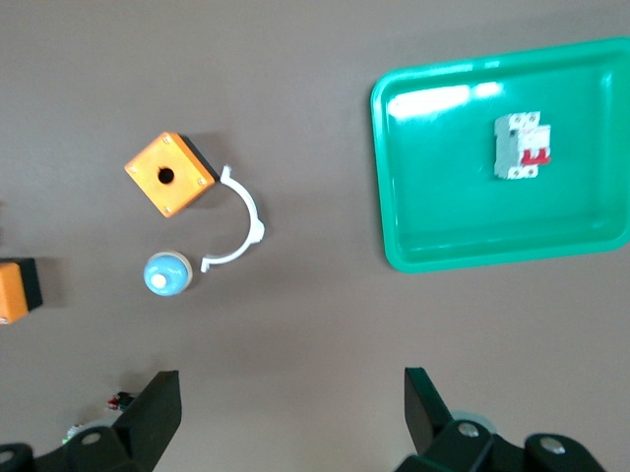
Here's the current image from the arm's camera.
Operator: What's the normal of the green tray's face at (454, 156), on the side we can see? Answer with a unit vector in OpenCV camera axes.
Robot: x=-0.04, y=0.22, z=-0.97
